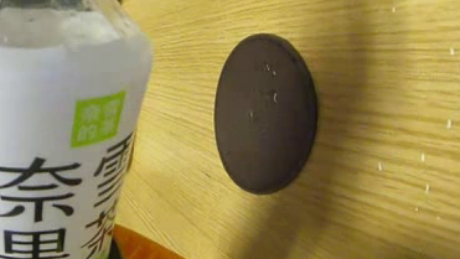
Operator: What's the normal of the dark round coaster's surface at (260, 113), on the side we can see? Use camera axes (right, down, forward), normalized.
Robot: (-0.84, -0.03, -0.54)
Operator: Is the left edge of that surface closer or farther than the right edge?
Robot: Farther
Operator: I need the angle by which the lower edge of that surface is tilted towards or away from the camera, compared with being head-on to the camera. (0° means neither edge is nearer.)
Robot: Towards by 4 degrees
